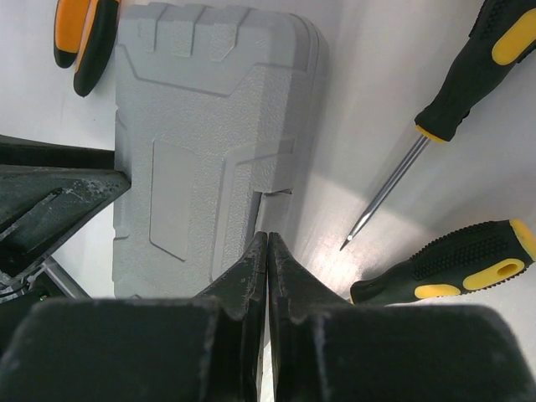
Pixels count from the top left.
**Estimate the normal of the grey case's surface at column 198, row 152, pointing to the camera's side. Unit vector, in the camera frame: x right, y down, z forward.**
[-0.53, 0.19, -0.83]

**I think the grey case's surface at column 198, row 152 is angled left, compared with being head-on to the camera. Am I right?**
yes

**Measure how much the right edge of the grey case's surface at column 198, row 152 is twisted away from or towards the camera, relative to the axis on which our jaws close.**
towards by 32 degrees

